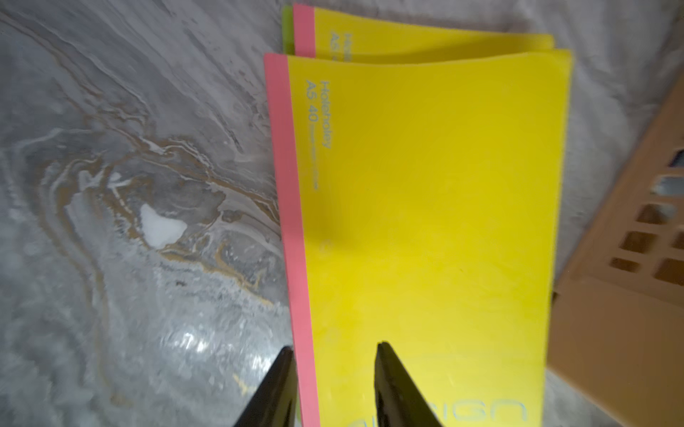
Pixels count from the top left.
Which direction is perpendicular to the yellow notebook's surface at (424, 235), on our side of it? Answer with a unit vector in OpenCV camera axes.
[0.18, 0.13, -0.97]
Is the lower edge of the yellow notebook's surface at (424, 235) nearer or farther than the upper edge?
farther
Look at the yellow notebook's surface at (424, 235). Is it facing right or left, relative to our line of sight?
right
